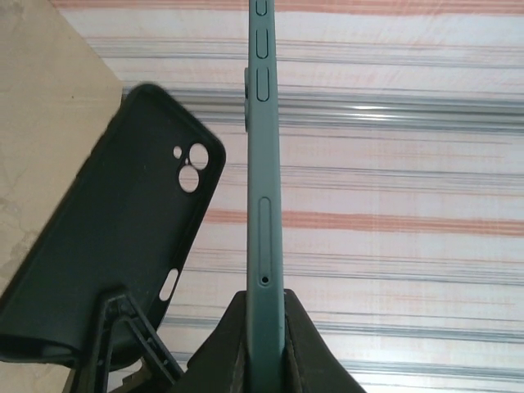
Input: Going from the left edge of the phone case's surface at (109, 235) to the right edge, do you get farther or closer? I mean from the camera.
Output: Farther
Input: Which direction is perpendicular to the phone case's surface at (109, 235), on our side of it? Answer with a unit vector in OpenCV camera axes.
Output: x=0.77, y=0.01, z=-0.63
